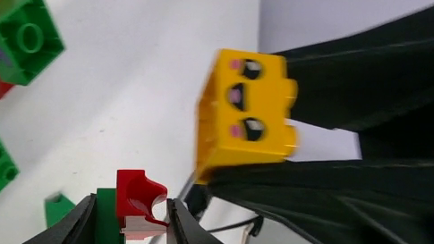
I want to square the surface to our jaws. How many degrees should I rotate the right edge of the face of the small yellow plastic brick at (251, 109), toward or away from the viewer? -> turn it toward the viewer by 4°
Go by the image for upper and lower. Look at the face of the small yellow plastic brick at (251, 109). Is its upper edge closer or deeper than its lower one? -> deeper
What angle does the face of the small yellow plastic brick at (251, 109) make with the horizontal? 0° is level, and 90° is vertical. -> 66°
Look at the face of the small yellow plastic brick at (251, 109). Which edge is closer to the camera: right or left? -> left
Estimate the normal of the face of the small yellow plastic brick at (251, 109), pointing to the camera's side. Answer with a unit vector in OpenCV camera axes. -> x=0.24, y=-0.44, z=-0.86
